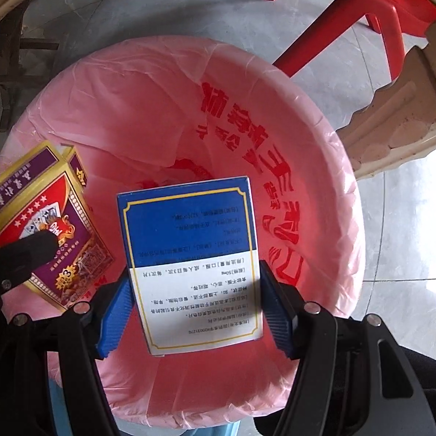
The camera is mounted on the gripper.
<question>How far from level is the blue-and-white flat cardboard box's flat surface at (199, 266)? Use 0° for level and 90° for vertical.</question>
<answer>13°</answer>
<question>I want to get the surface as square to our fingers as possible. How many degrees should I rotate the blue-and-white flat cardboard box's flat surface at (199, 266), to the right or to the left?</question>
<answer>Turn it 4° left</answer>
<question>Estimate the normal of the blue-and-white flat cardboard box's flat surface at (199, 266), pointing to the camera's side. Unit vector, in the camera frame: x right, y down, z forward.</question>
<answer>(0.16, 0.04, -0.99)</answer>
